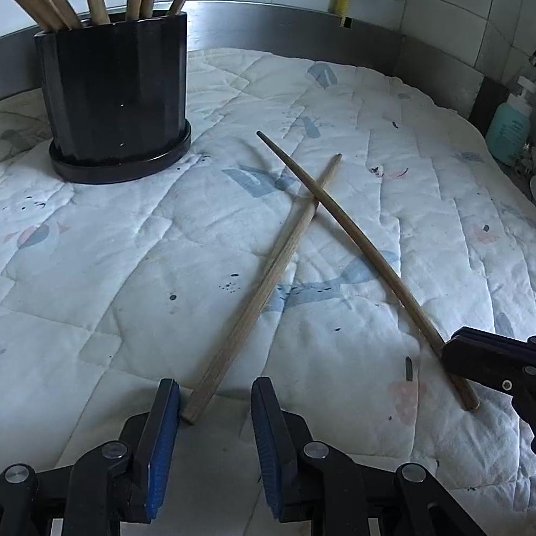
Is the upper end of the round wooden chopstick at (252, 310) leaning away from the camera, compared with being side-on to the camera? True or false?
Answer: true
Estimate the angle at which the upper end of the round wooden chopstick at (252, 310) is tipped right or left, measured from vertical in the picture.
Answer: right by 30 degrees
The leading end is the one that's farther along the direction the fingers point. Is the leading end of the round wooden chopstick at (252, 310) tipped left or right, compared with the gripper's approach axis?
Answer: right
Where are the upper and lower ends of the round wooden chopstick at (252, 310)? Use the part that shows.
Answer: (314, 198) and (186, 421)
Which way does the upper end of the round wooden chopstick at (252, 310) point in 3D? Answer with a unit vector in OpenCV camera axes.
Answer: [0.38, -0.65, 0.66]
